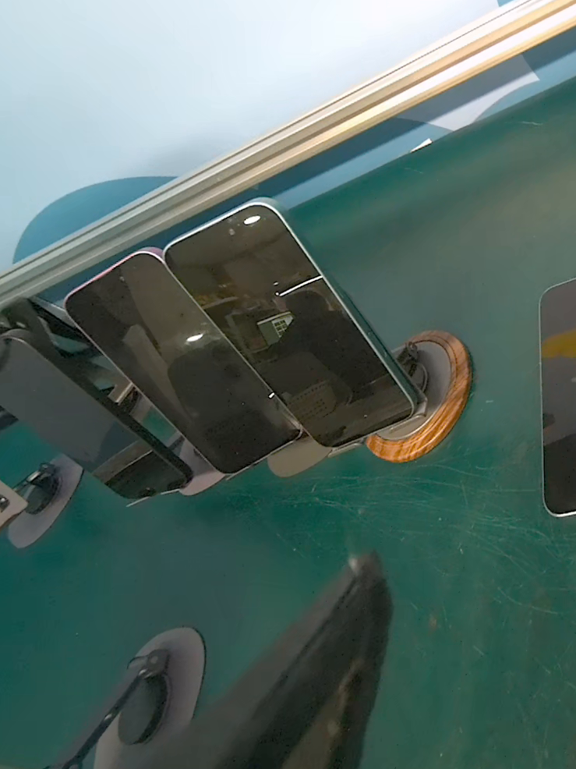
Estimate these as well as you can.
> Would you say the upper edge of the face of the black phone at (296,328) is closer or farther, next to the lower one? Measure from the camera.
Closer.
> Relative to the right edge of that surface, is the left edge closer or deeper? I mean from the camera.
Deeper.
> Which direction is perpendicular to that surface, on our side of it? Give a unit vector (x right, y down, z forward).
x=-0.37, y=0.59, z=-0.72
